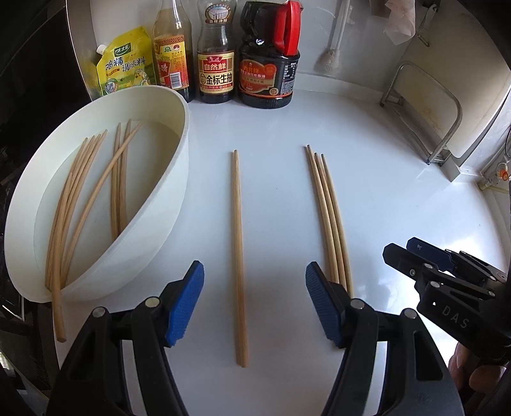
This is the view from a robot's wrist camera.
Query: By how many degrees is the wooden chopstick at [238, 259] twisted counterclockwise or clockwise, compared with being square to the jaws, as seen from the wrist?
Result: CCW by 5°.
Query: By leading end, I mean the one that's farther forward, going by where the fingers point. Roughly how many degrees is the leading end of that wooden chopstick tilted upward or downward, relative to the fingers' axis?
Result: Up by 46°.
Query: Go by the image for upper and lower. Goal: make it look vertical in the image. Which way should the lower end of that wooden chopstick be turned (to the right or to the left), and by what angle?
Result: Turn it left by 2°.
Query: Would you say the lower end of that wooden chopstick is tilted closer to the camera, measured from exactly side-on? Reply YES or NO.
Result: YES
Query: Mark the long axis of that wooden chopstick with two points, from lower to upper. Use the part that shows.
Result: [244, 367] and [236, 150]
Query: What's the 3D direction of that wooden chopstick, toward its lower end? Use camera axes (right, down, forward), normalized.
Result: x=0.07, y=0.86, z=-0.50
